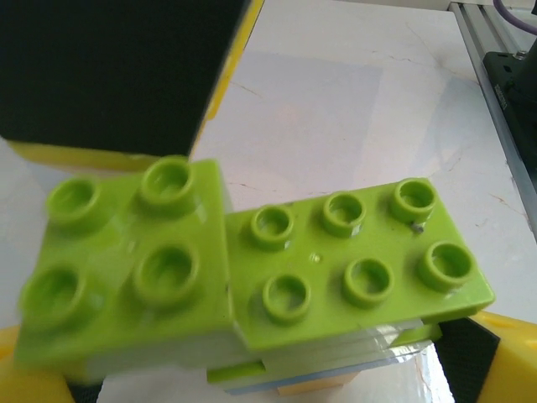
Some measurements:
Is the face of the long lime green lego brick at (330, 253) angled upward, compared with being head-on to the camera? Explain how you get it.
Normal (right, down, forward): (-0.04, -0.50, -0.87)
Result: yes
